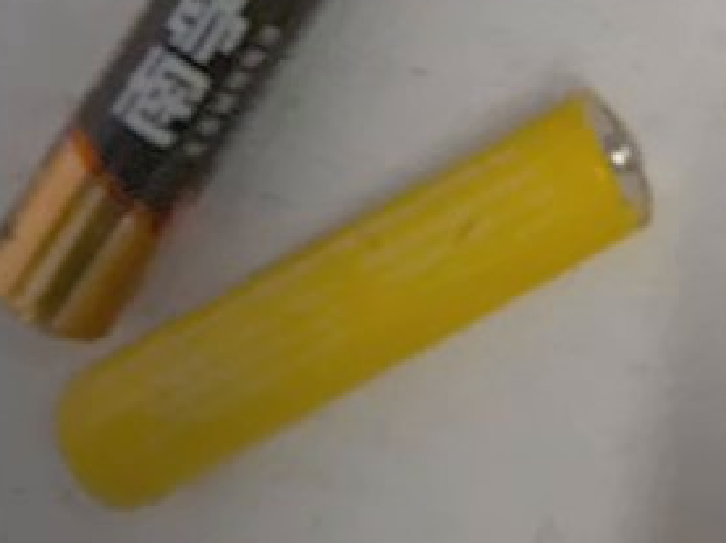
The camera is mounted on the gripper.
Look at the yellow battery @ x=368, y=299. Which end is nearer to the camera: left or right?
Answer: the right end
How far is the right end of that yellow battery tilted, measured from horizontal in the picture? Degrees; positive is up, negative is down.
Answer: 30
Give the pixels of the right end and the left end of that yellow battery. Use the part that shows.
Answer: x=634, y=148 and x=70, y=471
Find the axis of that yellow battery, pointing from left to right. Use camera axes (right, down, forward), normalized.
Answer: x=0.82, y=-0.44, z=-0.36
